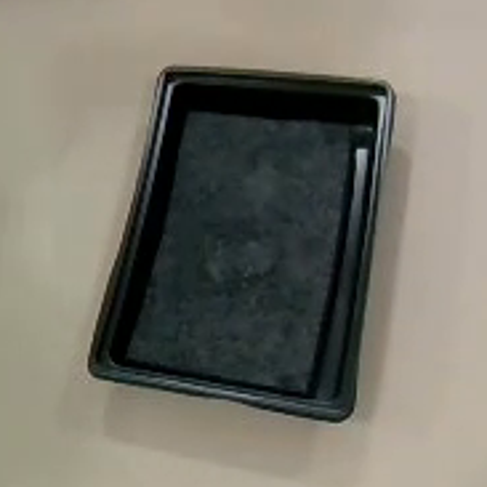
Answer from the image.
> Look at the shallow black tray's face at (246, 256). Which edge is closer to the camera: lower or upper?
The lower edge
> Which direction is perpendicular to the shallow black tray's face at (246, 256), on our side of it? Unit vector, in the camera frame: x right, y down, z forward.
(-0.10, -0.44, -0.89)
